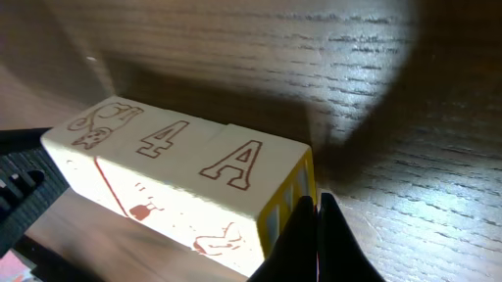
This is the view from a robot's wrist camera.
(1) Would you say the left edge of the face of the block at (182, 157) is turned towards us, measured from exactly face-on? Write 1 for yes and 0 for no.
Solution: 0
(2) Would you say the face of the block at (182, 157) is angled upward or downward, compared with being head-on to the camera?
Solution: Up.
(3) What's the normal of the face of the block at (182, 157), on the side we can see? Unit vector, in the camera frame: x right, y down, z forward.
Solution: x=-0.17, y=-0.77, z=-0.62
